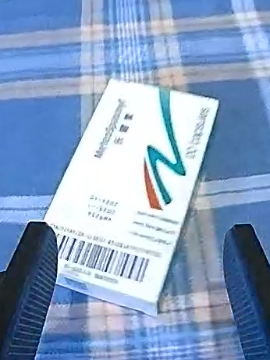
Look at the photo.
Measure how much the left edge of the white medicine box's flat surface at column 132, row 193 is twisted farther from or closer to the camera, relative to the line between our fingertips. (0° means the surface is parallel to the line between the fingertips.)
Farther by 3 deg

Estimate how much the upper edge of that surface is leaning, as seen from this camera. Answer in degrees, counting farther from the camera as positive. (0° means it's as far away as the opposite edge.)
28

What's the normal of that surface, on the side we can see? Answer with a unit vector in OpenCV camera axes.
x=-0.05, y=-0.49, z=-0.87

